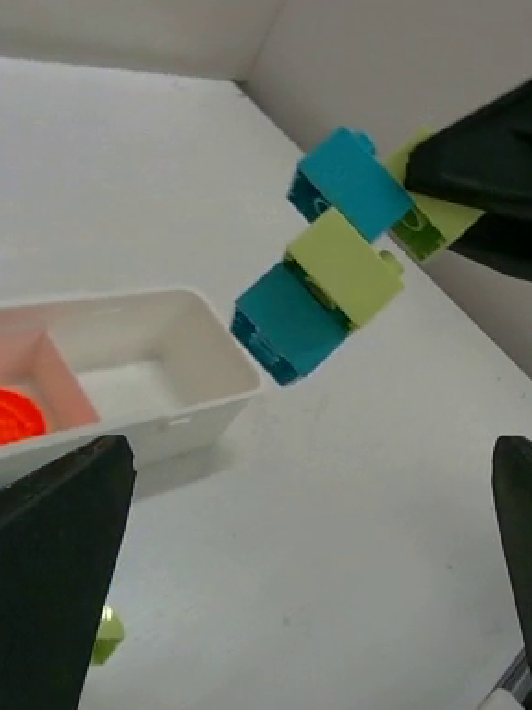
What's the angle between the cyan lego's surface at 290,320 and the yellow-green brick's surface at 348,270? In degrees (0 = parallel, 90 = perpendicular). 3 degrees.
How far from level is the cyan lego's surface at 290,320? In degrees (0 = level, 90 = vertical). 48 degrees.
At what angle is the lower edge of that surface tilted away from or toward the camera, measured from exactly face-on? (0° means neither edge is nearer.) 8 degrees toward the camera.
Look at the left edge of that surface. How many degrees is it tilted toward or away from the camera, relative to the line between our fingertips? 7 degrees toward the camera.
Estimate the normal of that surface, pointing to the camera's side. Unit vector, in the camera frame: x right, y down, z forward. x=0.00, y=-0.09, z=-1.00
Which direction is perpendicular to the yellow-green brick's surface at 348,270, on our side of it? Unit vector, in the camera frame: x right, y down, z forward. x=0.02, y=-0.04, z=-1.00
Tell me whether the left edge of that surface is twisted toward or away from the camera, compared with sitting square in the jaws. Toward the camera.
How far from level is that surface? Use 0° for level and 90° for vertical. 50 degrees.
